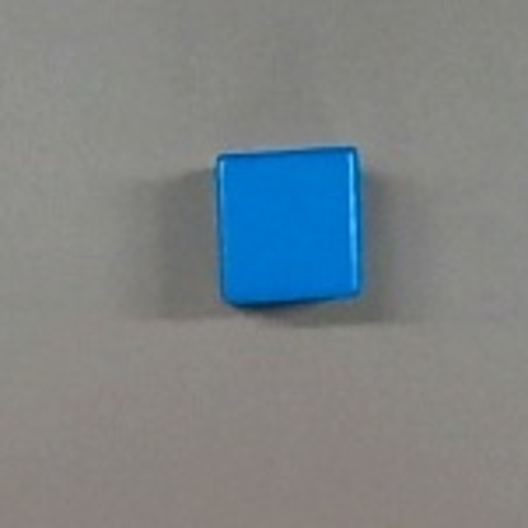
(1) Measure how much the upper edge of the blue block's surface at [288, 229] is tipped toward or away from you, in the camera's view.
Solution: 2 degrees away from me
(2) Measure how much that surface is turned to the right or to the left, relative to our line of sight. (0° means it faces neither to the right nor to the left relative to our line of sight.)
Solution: 4 degrees to the right
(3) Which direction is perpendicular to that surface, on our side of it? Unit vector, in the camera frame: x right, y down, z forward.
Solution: [0.05, -0.01, -1.00]
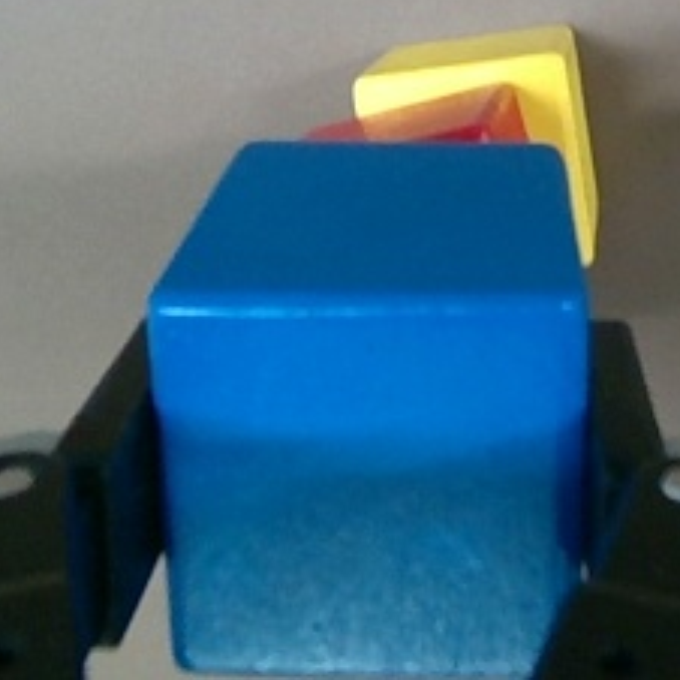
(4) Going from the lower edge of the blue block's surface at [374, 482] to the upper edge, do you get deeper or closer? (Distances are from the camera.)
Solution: closer
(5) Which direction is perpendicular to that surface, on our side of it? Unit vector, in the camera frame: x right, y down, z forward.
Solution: [-0.11, 0.44, -0.89]
